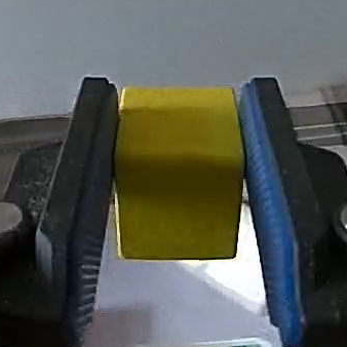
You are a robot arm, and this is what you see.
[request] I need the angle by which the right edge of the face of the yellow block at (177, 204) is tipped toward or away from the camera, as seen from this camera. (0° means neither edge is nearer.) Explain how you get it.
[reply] Normal (right, down, forward): (0.02, 0.66, -0.75)
Result: away from the camera by 2°
